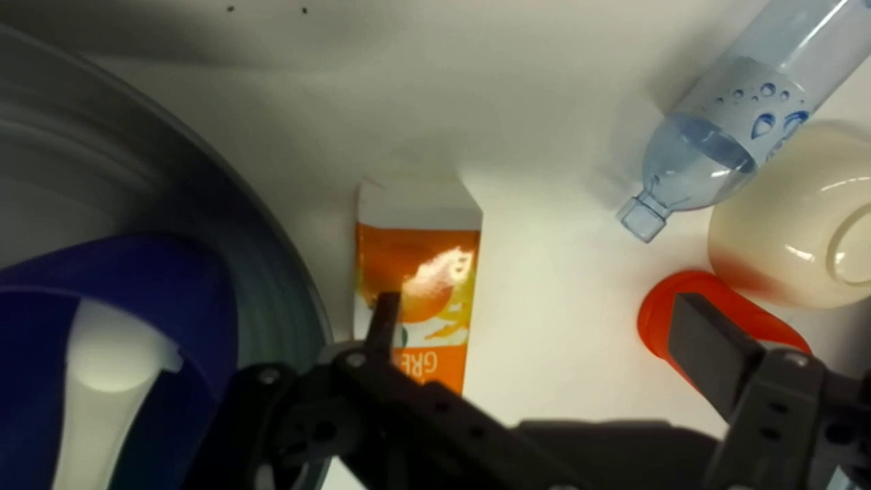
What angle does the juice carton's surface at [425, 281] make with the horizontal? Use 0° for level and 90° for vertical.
3°
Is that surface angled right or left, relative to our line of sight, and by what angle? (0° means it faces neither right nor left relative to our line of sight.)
8° right
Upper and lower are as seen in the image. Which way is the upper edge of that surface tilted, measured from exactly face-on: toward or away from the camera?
toward the camera
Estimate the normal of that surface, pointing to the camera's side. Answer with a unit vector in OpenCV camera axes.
[0.14, 0.31, -0.94]
